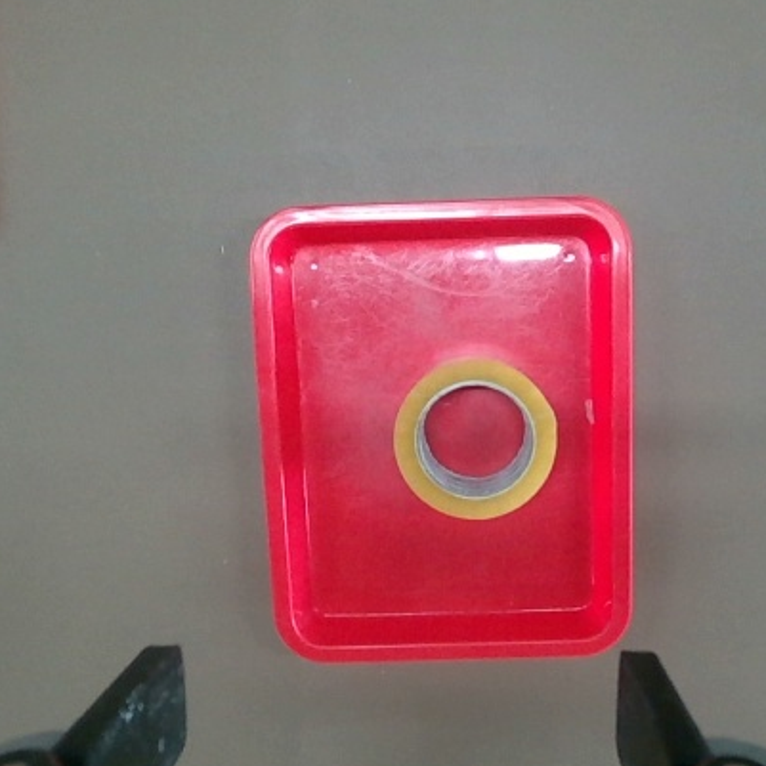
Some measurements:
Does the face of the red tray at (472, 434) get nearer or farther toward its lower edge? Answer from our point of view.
Farther.
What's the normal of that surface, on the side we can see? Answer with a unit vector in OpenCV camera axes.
(-0.12, 0.10, -0.99)
